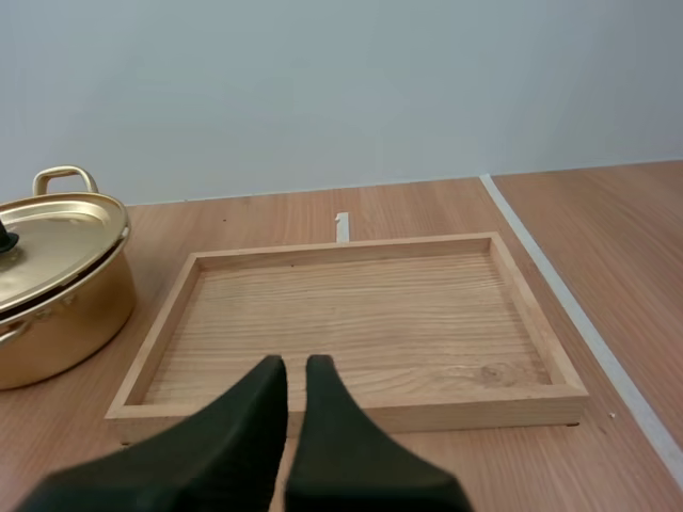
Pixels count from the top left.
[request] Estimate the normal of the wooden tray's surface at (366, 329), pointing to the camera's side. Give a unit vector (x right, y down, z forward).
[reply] x=-0.10, y=-0.81, z=-0.58
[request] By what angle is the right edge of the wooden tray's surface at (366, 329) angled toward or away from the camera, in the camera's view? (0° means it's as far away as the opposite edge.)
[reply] Toward by 5°
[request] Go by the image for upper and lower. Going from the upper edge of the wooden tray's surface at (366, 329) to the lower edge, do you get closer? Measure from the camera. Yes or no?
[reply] Yes
